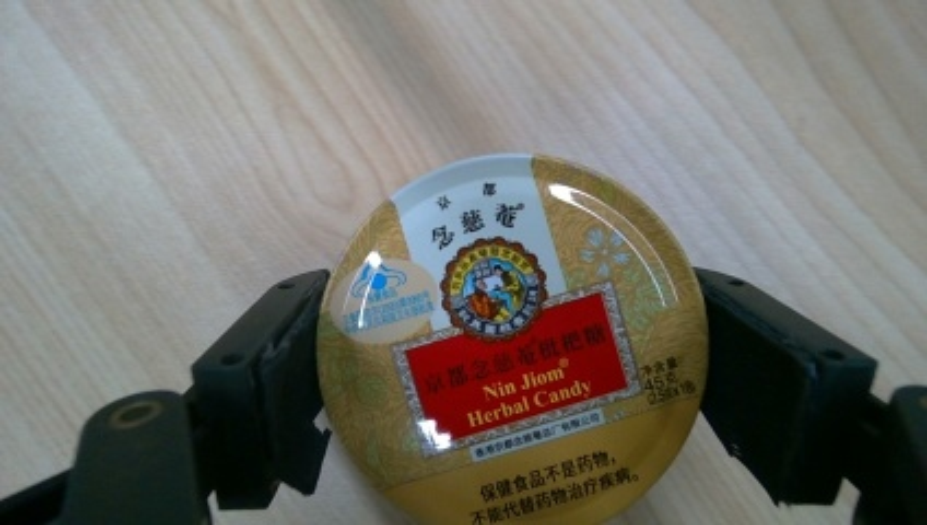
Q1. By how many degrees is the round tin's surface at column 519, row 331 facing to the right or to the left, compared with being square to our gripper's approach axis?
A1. 0 deg

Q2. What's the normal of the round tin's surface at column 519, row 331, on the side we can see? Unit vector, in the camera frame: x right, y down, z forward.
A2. (0.01, -0.01, -1.00)

